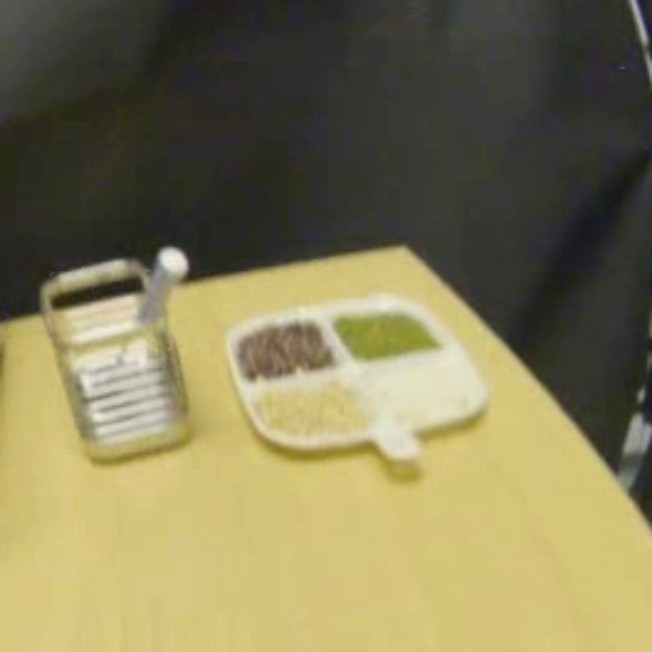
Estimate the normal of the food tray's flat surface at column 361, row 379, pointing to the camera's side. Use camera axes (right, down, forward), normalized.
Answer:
x=-0.05, y=-0.85, z=-0.53
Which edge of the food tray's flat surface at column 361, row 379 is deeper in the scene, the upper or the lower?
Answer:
Upper
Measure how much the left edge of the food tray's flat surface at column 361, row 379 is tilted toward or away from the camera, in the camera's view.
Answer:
Away by 1 degree
